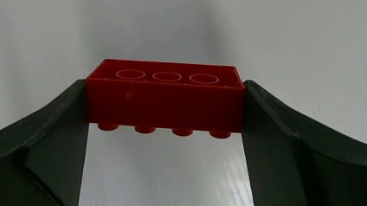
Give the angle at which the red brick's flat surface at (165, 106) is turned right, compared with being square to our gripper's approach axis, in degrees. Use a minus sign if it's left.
-5
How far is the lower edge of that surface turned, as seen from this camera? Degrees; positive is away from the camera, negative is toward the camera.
23
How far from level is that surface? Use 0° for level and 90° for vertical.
21°.
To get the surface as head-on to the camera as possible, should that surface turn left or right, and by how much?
Turn it 5° right.
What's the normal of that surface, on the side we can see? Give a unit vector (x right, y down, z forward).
[-0.02, 0.38, -0.93]
